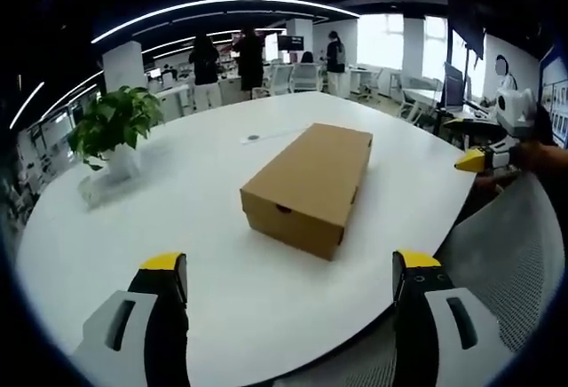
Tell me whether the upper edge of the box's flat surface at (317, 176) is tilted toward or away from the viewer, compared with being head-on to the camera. Away.
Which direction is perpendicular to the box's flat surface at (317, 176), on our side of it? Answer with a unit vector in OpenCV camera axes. (-0.06, -0.74, -0.67)
